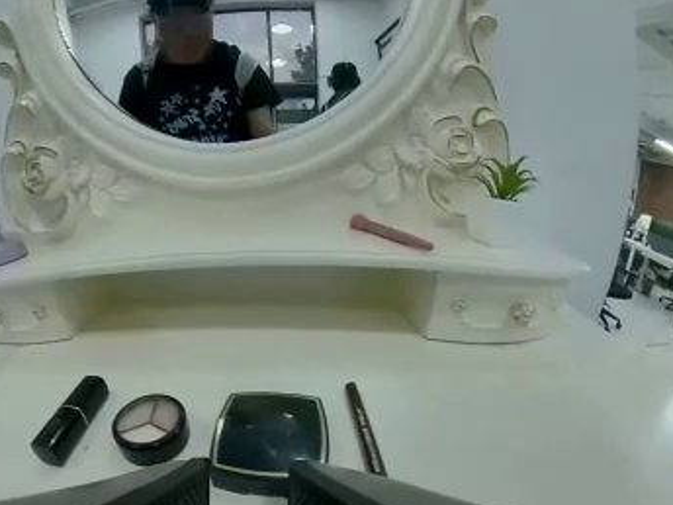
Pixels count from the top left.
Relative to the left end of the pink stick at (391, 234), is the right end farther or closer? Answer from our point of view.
closer
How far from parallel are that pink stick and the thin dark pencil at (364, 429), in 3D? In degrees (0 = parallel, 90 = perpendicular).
17°
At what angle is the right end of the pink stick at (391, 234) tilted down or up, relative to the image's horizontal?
20° down
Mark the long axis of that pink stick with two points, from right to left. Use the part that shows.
(433, 250) and (350, 220)
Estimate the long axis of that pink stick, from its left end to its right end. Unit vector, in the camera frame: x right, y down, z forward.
(0.49, 0.27, -0.83)
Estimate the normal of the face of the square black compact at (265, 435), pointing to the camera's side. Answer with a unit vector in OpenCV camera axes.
(0.07, -0.96, -0.27)
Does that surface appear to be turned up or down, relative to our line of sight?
up
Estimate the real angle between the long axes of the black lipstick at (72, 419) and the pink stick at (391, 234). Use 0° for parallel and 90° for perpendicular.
21°
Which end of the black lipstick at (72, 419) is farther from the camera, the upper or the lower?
the upper end
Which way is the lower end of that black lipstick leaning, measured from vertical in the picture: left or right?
left
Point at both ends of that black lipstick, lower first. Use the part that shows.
(42, 461) and (103, 379)
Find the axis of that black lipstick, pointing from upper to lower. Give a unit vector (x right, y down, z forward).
(0.15, 0.27, -0.95)
